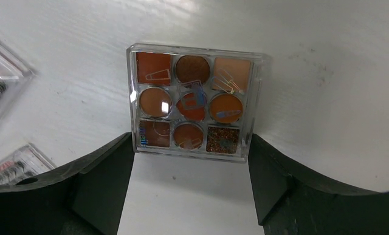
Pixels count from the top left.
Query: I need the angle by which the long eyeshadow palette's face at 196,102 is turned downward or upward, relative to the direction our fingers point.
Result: Upward by 27 degrees
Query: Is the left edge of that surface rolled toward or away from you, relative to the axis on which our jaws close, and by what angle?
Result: Away from me by 5 degrees
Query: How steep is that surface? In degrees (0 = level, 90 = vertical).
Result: 3 degrees
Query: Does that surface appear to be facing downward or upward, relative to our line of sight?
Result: Downward
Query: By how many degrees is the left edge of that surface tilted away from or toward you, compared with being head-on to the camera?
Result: Away from me by 7 degrees
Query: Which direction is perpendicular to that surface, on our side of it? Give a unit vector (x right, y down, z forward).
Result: [-0.11, 0.43, -0.90]
